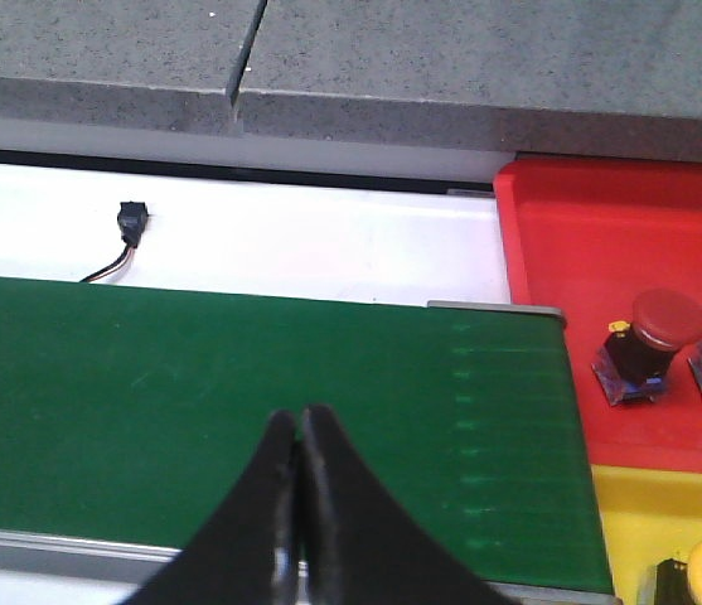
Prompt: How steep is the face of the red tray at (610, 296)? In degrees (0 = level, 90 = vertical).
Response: 4°

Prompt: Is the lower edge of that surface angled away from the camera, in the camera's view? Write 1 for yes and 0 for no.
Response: 0

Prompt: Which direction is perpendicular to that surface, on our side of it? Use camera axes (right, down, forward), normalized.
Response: [0.05, -0.60, -0.80]

